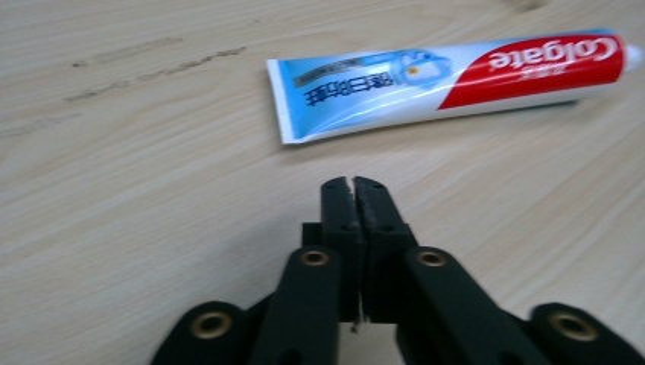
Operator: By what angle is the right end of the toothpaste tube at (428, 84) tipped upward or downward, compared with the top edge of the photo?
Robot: Upward by 8°
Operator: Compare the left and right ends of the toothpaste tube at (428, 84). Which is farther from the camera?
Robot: The right end
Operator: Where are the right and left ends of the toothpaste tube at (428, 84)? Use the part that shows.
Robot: (641, 56) and (274, 104)
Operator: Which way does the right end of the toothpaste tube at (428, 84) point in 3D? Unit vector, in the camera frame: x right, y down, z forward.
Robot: [0.98, -0.16, 0.10]
